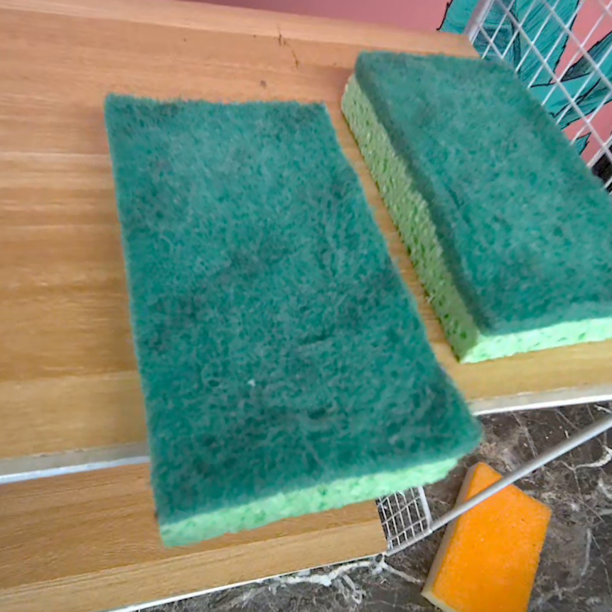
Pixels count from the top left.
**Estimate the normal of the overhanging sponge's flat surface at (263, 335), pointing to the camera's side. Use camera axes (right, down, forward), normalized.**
[0.19, -0.62, -0.76]

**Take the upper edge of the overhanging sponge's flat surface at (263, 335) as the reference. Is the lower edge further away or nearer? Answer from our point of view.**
nearer

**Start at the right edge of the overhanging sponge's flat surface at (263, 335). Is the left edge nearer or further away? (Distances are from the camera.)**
nearer

